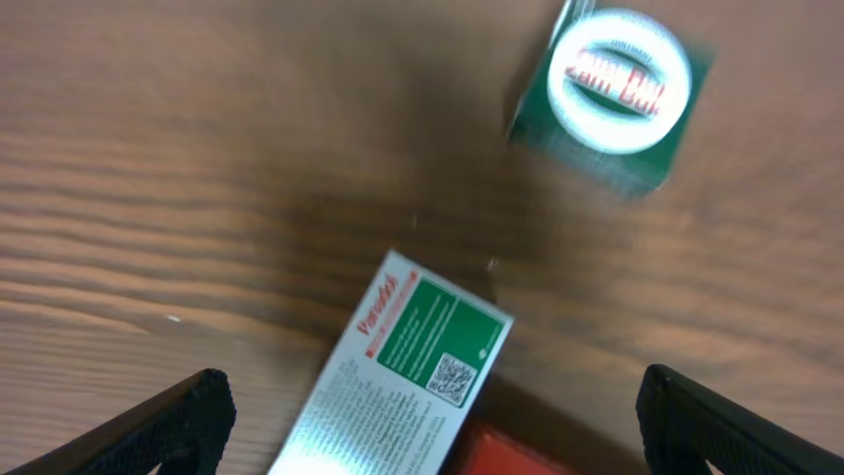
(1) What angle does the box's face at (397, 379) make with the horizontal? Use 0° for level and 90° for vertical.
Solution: 2°
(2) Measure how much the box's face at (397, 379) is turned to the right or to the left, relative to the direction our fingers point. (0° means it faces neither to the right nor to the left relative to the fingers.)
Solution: 4° right
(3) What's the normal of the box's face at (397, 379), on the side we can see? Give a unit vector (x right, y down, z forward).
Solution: (0.05, -0.22, -0.97)
